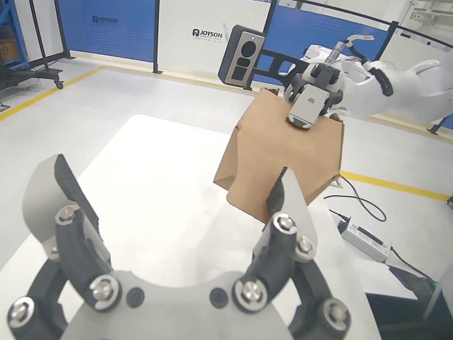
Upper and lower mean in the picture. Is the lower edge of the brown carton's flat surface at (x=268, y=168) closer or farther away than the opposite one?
closer
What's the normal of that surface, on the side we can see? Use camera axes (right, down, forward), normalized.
x=0.01, y=-0.22, z=-0.97
